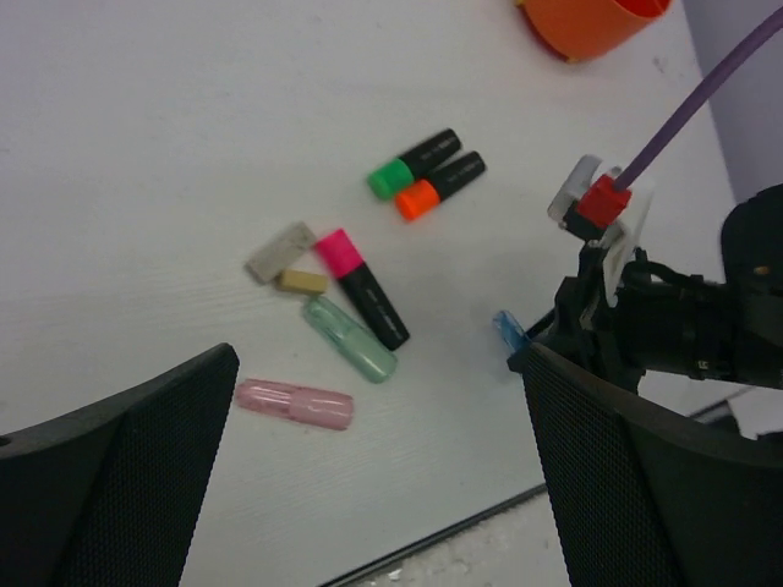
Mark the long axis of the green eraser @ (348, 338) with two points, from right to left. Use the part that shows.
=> (389, 377) and (308, 299)
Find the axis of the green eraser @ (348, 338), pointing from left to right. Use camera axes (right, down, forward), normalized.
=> (0.70, 0.70, 0.14)
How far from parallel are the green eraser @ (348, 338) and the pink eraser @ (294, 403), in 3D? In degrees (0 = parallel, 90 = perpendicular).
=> 30 deg.
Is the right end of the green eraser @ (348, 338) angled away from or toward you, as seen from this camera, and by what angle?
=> Away by 8 deg.
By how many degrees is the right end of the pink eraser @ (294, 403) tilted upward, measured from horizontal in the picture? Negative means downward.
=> -11
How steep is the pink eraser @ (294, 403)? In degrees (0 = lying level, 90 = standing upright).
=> 3 deg.
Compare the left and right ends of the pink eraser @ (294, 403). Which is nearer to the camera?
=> Left.
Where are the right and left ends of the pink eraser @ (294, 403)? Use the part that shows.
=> (352, 415) and (234, 391)
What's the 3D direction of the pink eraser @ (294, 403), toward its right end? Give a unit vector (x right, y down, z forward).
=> (0.90, 0.27, 0.33)
